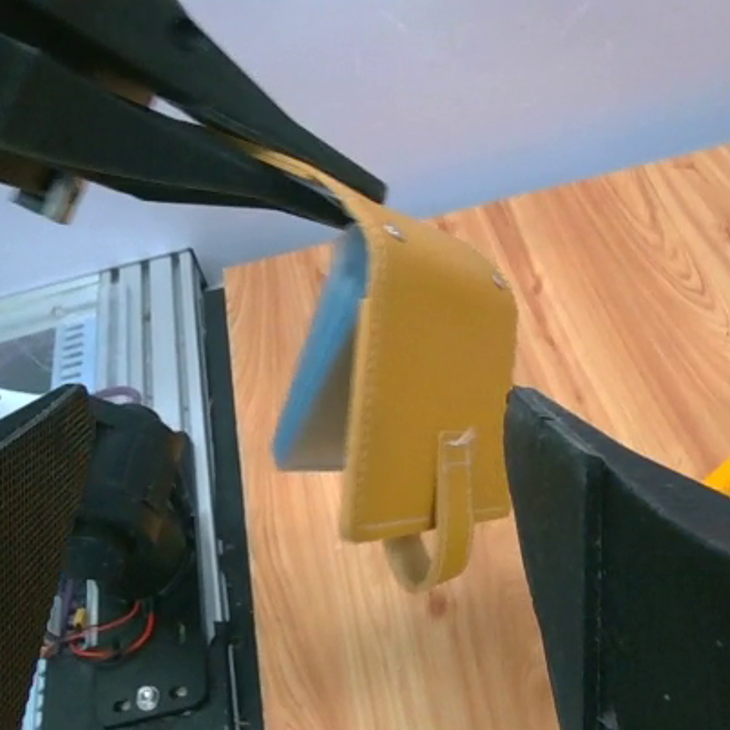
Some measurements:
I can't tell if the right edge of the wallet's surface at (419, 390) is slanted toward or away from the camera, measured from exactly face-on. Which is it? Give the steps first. Normal (right, down, forward): x=0.73, y=0.07, z=-0.69
Result: Away from the camera
